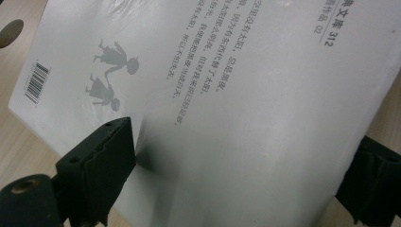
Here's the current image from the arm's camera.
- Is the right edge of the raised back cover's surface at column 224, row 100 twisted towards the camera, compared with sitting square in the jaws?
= yes
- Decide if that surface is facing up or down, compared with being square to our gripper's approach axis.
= up
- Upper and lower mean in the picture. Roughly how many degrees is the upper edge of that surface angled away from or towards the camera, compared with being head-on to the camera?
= 11 degrees away
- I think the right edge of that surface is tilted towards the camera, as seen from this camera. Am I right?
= yes
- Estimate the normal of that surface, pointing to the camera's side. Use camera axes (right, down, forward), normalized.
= x=-0.46, y=-0.12, z=-0.88
